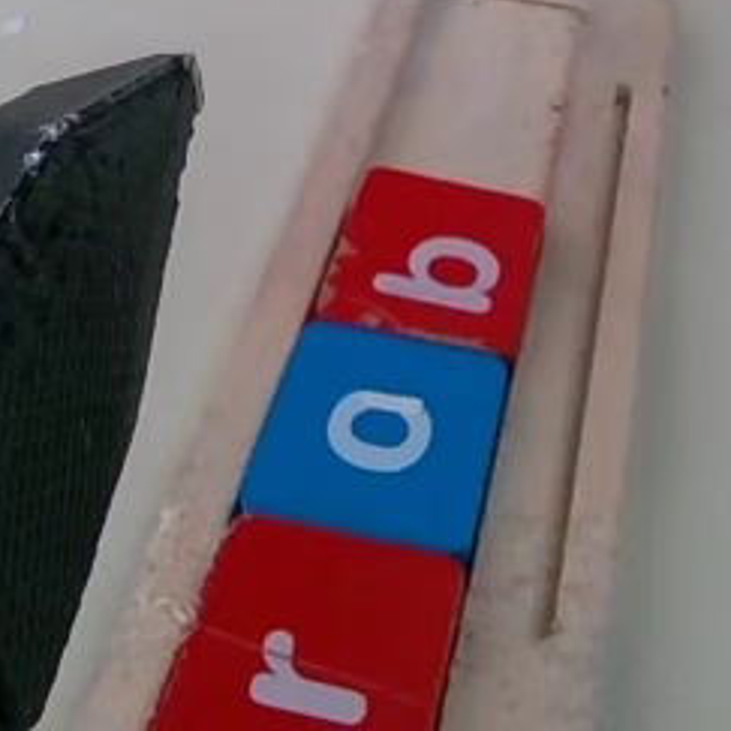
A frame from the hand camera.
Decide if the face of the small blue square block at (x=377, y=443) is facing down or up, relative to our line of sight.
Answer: up
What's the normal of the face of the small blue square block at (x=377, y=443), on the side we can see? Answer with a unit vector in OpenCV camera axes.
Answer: (-0.02, -0.57, -0.82)
